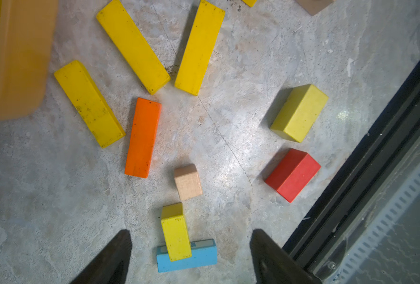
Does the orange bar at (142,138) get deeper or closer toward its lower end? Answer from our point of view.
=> Deeper.
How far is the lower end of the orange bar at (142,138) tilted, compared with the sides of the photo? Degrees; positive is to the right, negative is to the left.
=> -10
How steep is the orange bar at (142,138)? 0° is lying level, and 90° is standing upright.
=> 0 deg.
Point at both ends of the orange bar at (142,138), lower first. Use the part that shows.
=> (135,177) and (149,100)
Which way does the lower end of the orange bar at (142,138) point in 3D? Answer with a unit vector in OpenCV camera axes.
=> (-0.25, 0.96, 0.11)
